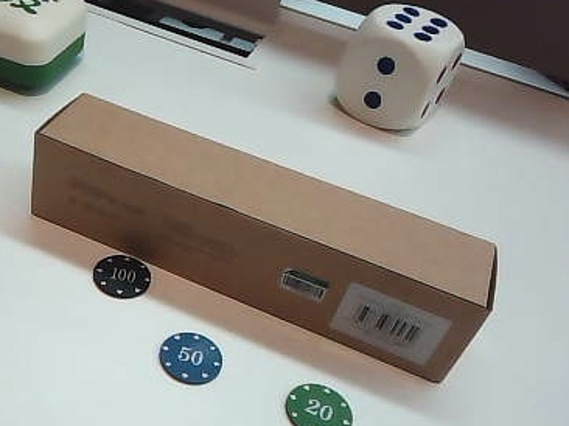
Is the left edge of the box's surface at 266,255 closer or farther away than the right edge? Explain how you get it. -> Normal (right, down, forward): (-0.26, 0.50, -0.83)
Result: farther away
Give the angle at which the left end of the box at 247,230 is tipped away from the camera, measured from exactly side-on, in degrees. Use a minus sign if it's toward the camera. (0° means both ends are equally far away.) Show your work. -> Ends: left 33,142; right 483,325
Axis, right to left (right, down, forward): (-0.92, -0.39, 0.05)
Result: 5
